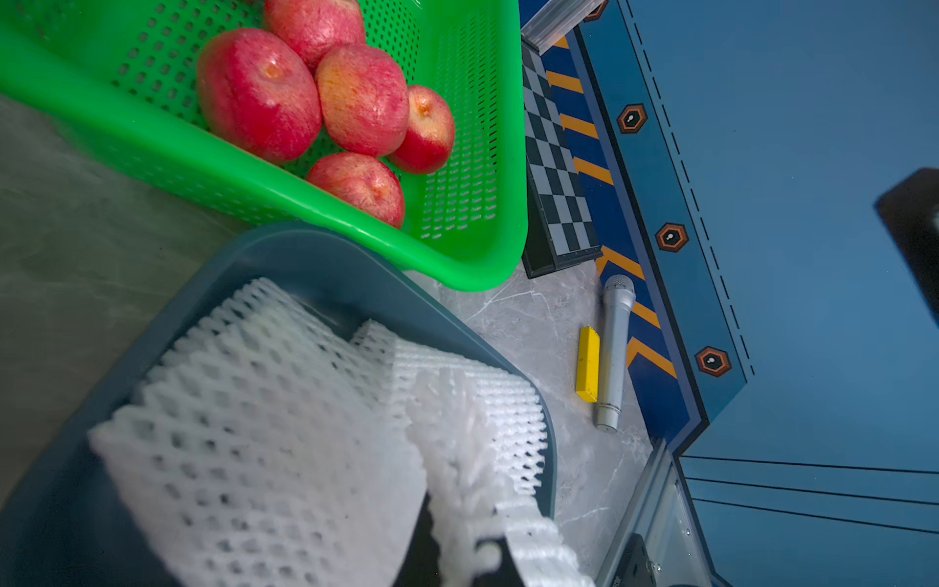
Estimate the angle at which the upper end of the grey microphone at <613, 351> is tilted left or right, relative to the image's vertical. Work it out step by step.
Ends: upper <620, 275>; lower <606, 432>
Result: 5° right
